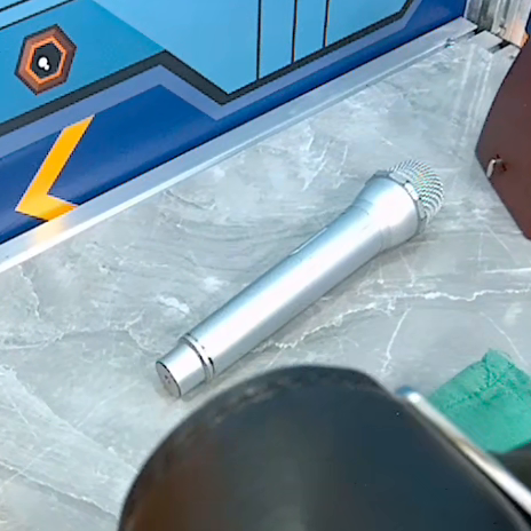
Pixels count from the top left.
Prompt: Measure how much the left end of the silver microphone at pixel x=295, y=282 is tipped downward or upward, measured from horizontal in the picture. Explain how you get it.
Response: Ends: left x=163, y=383; right x=437, y=174
Result: 37 degrees down

